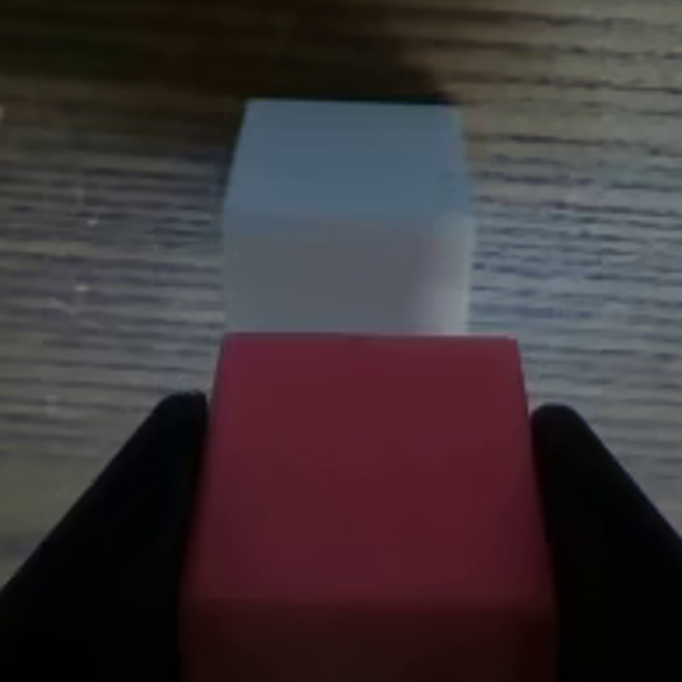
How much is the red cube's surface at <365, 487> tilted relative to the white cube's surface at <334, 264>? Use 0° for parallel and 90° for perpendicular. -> 73 degrees
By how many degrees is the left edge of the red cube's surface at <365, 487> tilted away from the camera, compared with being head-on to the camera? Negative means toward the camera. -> -3
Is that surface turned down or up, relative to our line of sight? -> up
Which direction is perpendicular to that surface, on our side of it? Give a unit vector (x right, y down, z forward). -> [0.02, -0.73, -0.69]
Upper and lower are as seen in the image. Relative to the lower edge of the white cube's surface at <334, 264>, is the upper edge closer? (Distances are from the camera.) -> yes
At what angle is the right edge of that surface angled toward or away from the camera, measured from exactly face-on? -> 3 degrees toward the camera
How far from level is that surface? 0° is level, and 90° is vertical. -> 10 degrees
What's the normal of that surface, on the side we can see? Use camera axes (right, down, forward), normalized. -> [-0.04, 0.44, -0.90]
